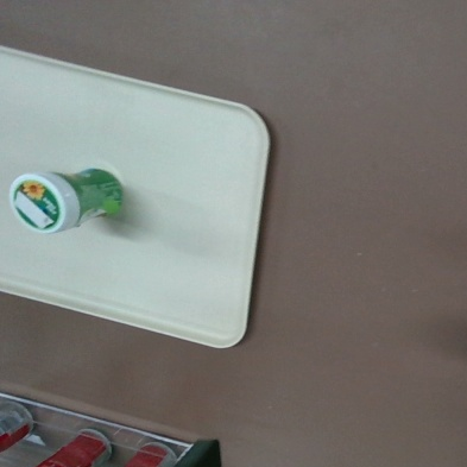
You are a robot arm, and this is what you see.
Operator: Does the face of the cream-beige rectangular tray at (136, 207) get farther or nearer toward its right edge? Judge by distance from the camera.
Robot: Nearer
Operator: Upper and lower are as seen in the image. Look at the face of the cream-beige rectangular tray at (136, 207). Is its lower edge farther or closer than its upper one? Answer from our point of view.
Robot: Farther
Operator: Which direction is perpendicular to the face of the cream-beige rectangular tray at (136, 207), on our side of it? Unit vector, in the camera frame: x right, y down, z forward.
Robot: [-0.41, 0.23, -0.88]
